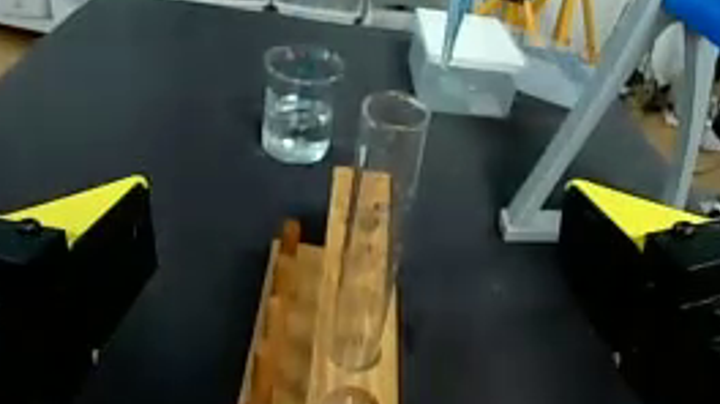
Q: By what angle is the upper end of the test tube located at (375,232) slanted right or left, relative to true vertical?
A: 3 degrees left.
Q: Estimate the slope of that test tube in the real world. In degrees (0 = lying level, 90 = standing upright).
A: 86 degrees.
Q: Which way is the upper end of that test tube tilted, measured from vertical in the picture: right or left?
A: Right.
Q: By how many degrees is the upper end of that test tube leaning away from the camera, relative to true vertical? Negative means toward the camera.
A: -2
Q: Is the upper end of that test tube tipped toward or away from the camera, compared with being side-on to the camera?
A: Toward the camera.
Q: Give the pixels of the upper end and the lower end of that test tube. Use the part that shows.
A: (396,93) and (351,370)
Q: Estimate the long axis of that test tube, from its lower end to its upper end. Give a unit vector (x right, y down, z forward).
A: x=0.10, y=-0.75, z=-0.66
